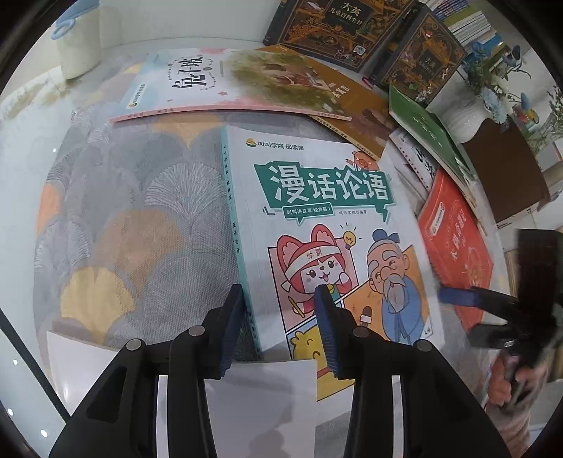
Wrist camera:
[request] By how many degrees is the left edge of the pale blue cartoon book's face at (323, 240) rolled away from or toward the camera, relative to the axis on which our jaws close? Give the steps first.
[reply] Normal (right, down, forward): x=0.30, y=-0.35, z=-0.89
Line between the fingertips: x=1.00, y=0.01, z=0.02
Result: Toward the camera by 16 degrees
